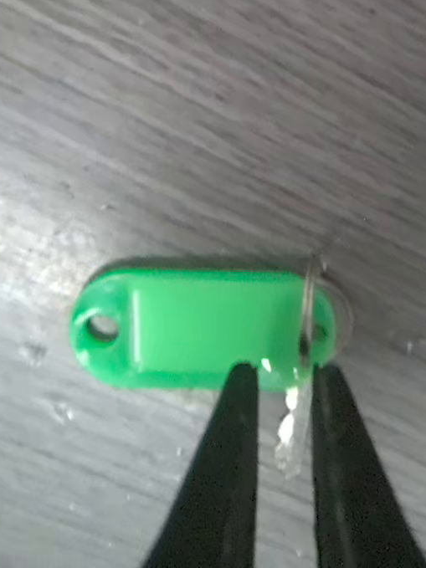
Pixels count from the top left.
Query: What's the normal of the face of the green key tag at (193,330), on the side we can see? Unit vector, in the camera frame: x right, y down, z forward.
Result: [-0.07, 0.46, -0.89]
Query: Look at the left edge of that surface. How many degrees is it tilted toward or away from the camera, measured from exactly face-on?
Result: 7° away
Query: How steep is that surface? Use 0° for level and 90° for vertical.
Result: 3°
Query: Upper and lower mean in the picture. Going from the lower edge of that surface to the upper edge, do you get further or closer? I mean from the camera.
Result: closer
